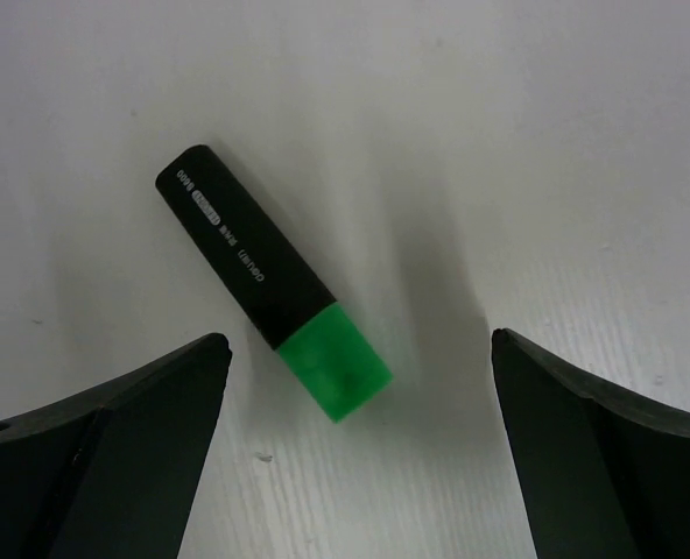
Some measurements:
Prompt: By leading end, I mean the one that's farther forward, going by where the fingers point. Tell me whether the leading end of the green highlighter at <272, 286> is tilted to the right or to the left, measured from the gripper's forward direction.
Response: To the left.

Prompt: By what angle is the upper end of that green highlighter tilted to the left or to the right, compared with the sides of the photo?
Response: 38 deg to the left.

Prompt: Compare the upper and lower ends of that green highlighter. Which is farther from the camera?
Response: The upper end.

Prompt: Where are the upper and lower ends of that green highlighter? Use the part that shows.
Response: <173, 159> and <363, 403>

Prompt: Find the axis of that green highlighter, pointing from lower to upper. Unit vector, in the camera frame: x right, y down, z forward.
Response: [-0.62, -0.78, 0.11]

